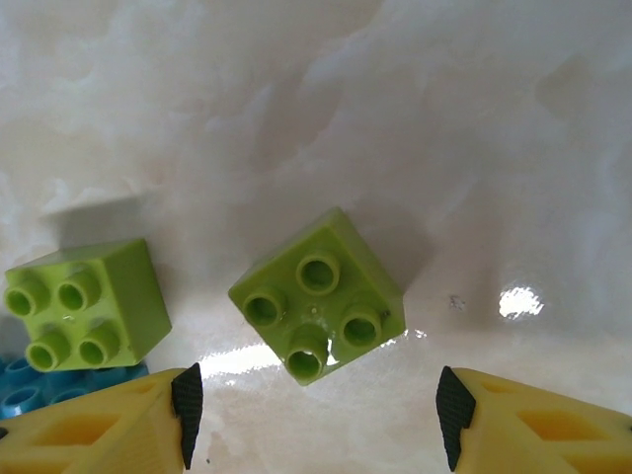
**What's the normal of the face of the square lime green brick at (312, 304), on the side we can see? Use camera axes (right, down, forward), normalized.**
x=-0.20, y=0.25, z=-0.95

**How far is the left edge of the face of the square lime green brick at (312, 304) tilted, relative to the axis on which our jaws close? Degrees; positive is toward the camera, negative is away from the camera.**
-12

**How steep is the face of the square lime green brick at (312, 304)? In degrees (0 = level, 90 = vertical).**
3°

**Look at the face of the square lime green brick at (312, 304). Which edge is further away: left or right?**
left

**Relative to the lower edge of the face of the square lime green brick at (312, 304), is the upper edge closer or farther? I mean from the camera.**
closer

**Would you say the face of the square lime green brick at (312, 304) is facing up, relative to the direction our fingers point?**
yes

